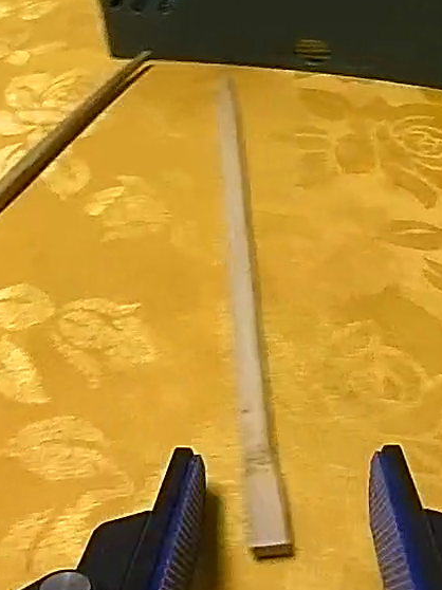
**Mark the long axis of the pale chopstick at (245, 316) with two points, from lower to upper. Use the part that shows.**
(267, 556) and (226, 76)

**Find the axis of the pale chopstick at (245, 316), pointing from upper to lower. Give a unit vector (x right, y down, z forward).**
x=0.03, y=0.69, z=-0.72

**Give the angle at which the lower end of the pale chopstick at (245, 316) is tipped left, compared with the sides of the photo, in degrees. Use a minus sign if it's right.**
-5

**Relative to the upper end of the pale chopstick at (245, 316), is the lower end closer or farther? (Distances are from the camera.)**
Closer

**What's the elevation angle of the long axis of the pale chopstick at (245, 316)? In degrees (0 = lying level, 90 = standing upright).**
1°

